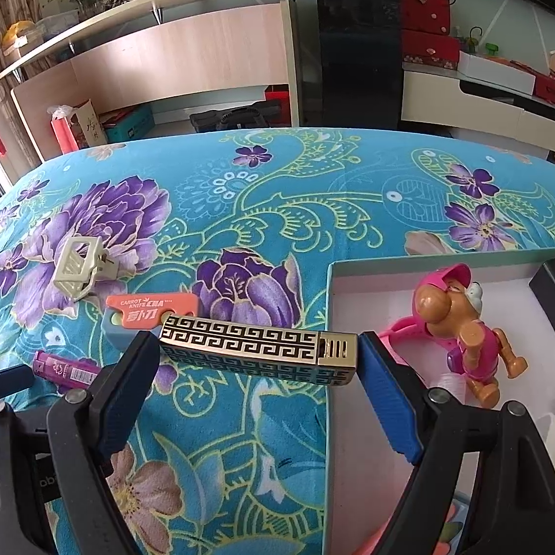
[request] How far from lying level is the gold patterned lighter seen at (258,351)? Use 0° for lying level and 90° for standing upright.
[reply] 6°
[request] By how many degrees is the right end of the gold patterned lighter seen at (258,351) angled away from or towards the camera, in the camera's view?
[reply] 6° towards the camera
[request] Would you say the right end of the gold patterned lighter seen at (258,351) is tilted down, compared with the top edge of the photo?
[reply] Yes
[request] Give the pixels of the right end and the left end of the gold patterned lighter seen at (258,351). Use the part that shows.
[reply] (356,365) and (160,330)
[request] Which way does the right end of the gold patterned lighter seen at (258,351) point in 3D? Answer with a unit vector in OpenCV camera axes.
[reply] x=0.99, y=0.14, z=-0.08
